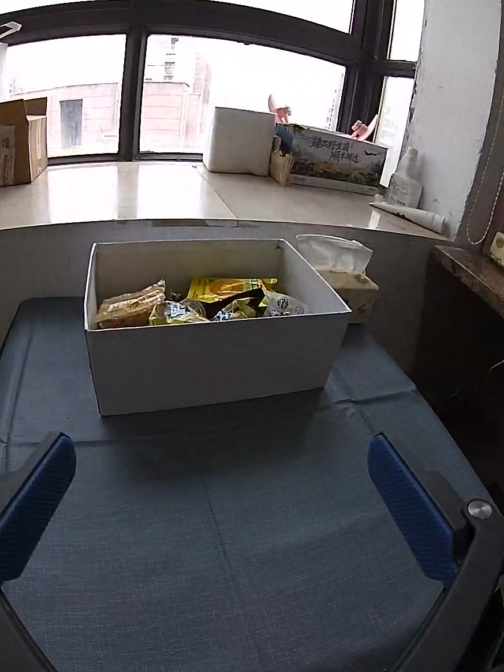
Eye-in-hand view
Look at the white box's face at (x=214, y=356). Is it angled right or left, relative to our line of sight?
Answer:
Right.
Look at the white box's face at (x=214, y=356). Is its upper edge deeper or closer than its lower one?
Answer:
Closer.
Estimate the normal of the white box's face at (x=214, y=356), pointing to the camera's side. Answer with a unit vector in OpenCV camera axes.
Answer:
x=0.33, y=0.60, z=-0.73
